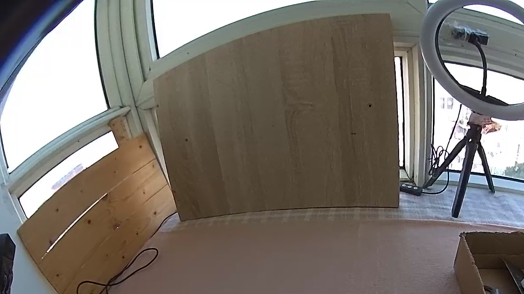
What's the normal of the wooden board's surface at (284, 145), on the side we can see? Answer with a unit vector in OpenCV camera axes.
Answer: (-0.42, 0.11, -0.90)
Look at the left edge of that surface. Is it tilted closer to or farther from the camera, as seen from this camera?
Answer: Farther.
